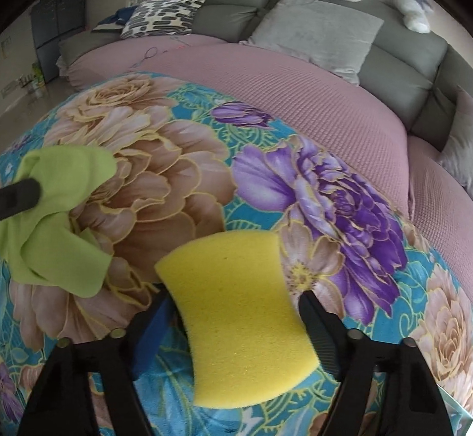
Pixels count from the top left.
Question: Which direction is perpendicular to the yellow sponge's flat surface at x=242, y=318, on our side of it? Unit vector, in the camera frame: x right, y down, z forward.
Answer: (0.00, -0.47, -0.88)

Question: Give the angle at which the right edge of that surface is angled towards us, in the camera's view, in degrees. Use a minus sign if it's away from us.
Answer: -2

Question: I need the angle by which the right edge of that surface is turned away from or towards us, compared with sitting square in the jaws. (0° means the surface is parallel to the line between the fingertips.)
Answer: 1 degree towards us

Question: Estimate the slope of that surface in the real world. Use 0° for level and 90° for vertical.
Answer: 7 degrees

